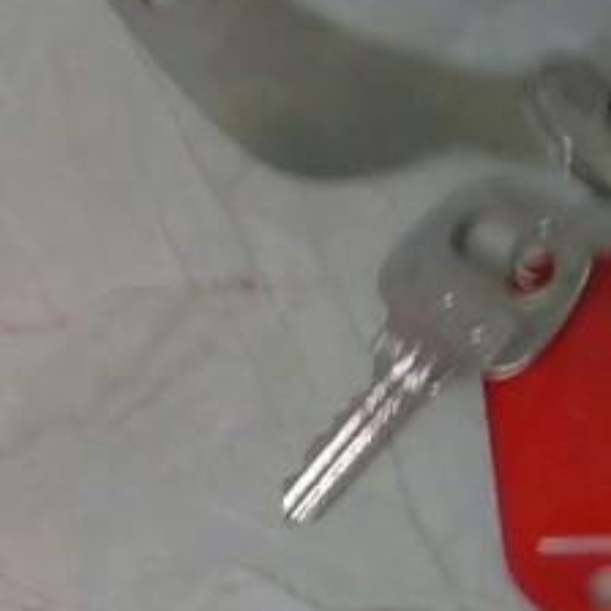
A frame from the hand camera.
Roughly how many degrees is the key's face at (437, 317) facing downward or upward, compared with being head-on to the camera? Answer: 8 deg up
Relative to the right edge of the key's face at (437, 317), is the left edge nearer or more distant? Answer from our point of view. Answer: More distant
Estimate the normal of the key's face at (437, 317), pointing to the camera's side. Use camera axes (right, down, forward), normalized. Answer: [-0.45, -0.14, -0.88]
